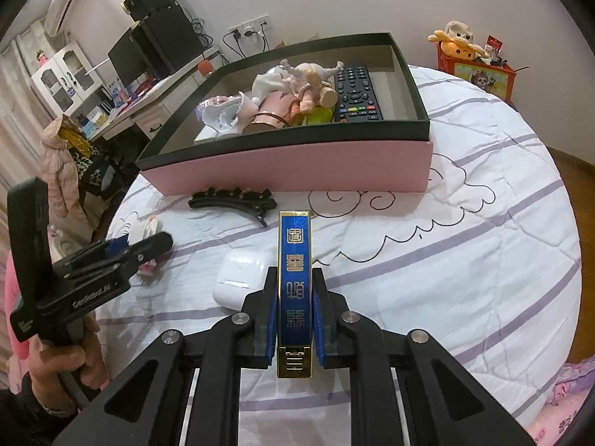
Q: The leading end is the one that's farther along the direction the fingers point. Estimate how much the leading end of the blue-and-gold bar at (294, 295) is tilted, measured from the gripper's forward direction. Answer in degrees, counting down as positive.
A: -57
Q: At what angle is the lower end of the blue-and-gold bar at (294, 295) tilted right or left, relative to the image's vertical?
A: 0°
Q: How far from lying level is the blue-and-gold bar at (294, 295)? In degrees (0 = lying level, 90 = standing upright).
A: 15°
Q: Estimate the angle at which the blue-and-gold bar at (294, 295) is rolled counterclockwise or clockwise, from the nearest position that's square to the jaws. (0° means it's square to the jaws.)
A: 1° counterclockwise
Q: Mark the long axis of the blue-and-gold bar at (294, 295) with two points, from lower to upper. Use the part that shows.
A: (295, 377) and (294, 211)
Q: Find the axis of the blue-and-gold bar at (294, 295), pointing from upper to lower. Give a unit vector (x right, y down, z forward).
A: x=0.01, y=0.96, z=-0.30
